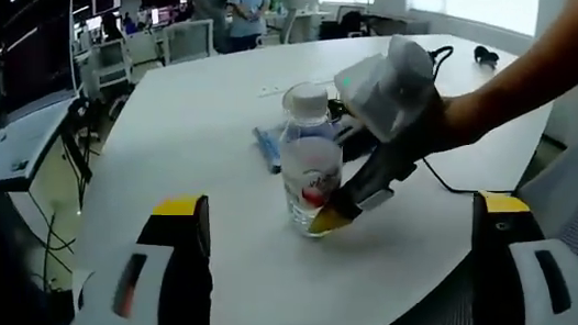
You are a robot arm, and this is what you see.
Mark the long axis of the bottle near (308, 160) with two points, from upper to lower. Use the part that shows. (312, 83) and (307, 235)
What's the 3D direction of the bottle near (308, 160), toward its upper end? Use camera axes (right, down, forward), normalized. (0.00, -0.85, -0.53)
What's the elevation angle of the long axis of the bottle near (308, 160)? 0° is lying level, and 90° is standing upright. 81°
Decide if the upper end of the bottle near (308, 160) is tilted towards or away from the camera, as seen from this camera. towards the camera
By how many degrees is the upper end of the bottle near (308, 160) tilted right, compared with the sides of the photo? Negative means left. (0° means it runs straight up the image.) 2
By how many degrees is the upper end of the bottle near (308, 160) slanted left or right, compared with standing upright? right by 4°
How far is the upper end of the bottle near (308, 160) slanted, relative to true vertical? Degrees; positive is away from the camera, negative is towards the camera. 8
